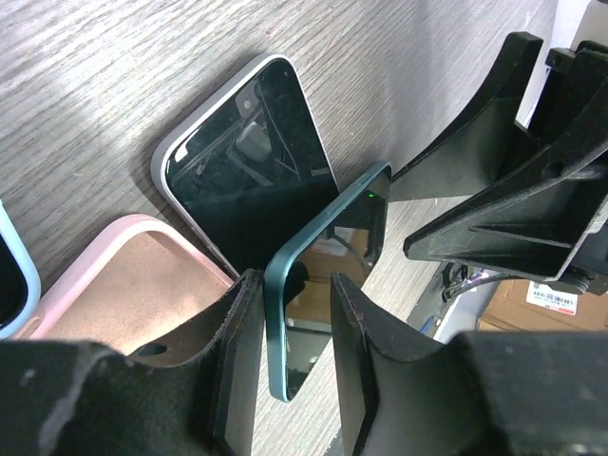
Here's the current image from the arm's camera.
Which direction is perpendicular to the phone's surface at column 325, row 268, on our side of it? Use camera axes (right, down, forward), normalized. x=0.89, y=0.11, z=-0.44
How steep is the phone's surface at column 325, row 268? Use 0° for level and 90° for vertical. 16 degrees.
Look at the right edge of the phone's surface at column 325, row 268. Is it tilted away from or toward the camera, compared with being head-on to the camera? Away from the camera.
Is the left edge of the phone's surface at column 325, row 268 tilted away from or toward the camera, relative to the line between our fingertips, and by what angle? 63 degrees toward the camera.
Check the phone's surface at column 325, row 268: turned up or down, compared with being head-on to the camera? Down.
